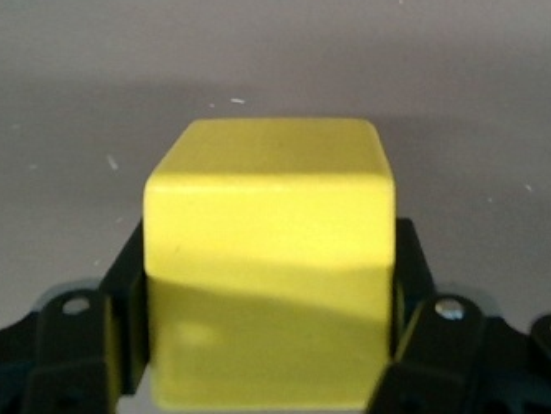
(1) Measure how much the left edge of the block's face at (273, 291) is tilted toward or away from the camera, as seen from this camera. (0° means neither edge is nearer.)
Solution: Away from the camera by 3 degrees
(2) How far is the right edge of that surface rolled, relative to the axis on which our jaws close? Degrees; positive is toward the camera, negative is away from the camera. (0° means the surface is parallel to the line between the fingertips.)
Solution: -1
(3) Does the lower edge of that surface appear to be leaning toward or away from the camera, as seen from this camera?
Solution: Away from the camera
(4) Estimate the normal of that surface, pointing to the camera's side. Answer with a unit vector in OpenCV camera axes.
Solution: x=-0.05, y=0.32, z=-0.95
